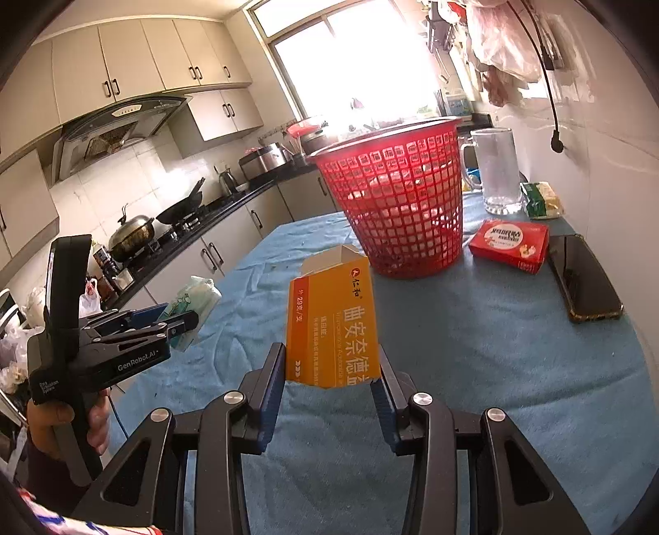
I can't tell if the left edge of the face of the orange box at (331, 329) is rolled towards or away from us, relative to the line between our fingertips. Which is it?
away from us

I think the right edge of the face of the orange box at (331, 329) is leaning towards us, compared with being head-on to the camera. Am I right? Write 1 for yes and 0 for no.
1

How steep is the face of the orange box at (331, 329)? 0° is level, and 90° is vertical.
26 degrees

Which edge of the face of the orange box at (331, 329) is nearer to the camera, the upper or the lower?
the lower edge

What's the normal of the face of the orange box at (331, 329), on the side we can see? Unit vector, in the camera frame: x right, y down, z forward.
(-0.54, -0.48, -0.69)

